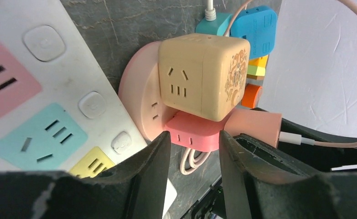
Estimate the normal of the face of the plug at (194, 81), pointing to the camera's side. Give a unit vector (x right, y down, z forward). [-0.60, 0.37, -0.71]
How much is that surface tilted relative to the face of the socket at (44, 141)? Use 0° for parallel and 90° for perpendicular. 87°.
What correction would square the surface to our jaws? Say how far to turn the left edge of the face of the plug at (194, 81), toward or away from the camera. Turn it toward the camera by 33°.
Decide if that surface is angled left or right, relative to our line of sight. Left.
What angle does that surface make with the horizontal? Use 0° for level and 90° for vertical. 89°.
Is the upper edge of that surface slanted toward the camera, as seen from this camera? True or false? True.
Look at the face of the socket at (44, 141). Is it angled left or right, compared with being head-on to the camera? Right.
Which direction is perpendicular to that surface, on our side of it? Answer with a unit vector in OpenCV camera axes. [0.77, 0.33, -0.55]
